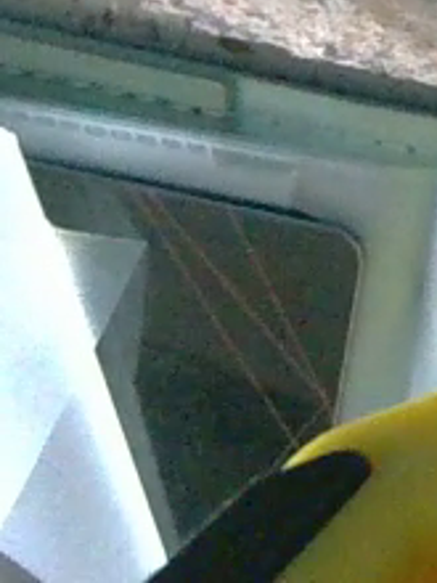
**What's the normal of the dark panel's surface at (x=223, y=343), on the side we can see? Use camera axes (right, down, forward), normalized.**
x=-0.43, y=0.45, z=-0.78

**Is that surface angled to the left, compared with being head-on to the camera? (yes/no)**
yes

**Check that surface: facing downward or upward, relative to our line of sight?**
down

